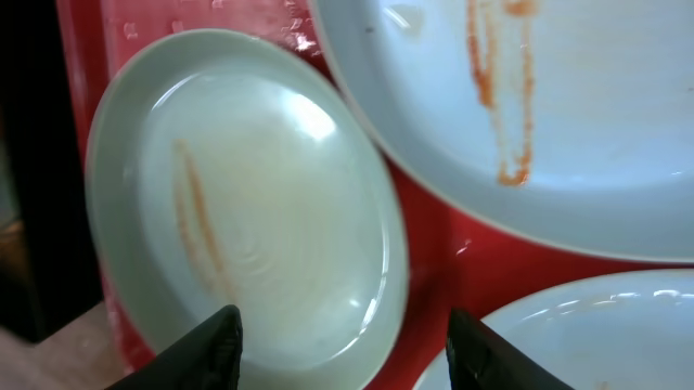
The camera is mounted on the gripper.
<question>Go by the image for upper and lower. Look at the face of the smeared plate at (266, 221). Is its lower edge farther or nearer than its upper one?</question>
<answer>Farther</answer>
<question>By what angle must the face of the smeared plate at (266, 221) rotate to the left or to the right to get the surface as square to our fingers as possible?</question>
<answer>Turn it 24° to the right</answer>
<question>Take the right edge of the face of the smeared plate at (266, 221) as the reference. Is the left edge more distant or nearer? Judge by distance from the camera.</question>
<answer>More distant</answer>
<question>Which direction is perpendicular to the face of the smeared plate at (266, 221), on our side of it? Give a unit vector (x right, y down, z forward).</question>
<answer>x=-0.40, y=0.18, z=-0.90</answer>
